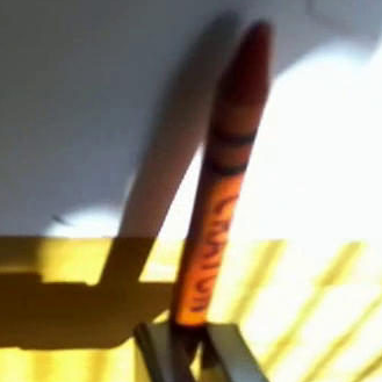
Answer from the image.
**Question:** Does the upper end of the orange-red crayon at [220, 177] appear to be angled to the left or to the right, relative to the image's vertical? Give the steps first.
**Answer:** Ends: upper [259, 21]; lower [184, 325]
Result: Right

